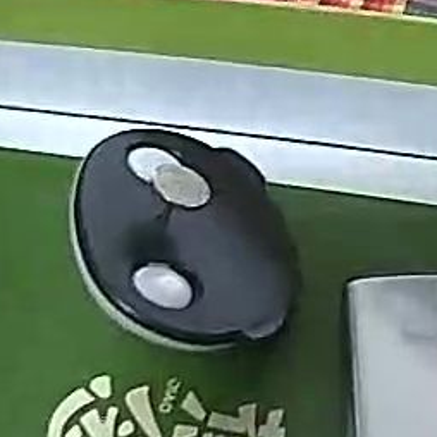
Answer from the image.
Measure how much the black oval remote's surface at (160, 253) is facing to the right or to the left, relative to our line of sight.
right by 18°
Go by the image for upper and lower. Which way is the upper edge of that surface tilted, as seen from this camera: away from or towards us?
away
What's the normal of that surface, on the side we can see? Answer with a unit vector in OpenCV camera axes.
x=0.29, y=-0.61, z=-0.73
